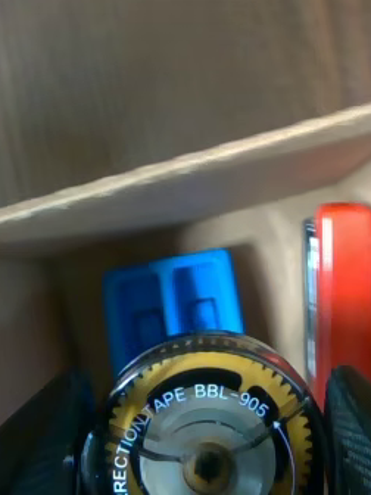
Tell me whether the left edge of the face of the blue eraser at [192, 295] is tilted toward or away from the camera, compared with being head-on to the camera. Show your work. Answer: Normal (right, down, forward): (-0.16, -0.02, -0.99)
Result: Away
